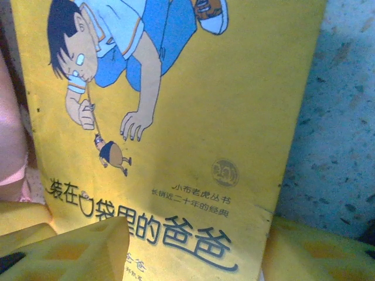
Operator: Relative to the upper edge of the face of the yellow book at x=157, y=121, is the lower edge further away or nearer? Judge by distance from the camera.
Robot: further away
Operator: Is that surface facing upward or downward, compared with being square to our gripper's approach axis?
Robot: up
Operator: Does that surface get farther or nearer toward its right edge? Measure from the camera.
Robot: nearer
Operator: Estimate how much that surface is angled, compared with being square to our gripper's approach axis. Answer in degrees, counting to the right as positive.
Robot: -28
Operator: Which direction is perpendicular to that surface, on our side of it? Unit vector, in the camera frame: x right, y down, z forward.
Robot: [-0.46, 0.21, -0.86]
